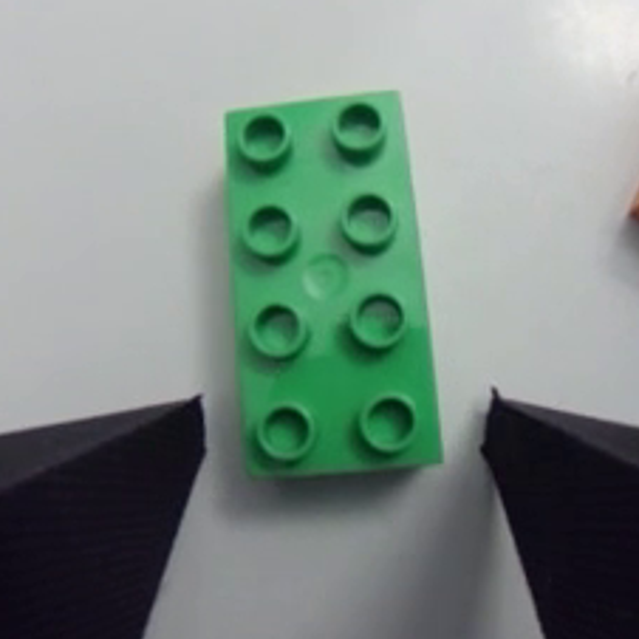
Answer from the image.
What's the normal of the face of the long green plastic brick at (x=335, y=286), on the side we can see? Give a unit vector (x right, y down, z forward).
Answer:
[-0.07, -0.11, -0.99]
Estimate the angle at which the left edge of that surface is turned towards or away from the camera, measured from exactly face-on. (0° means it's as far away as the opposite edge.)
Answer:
2° away
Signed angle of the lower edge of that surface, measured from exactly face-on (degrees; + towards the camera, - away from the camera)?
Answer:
9
